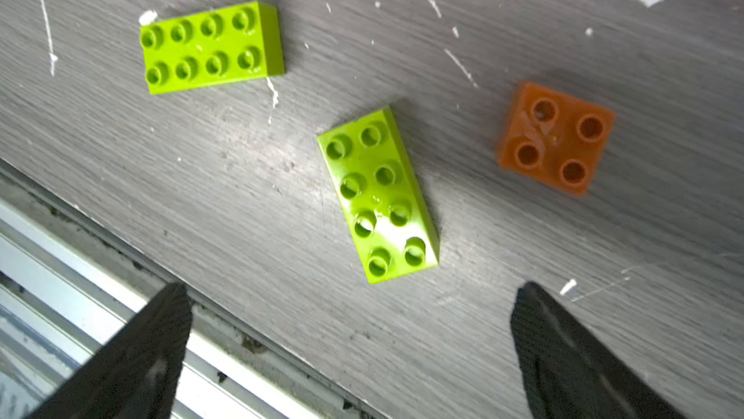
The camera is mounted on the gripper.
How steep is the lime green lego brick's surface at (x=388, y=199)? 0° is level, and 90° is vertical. 3 degrees
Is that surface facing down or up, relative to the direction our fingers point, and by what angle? up by 21 degrees
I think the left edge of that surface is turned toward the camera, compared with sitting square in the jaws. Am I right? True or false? false
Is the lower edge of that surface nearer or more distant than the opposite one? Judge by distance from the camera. more distant
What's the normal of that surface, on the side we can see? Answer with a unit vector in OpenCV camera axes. x=-0.16, y=0.38, z=-0.91
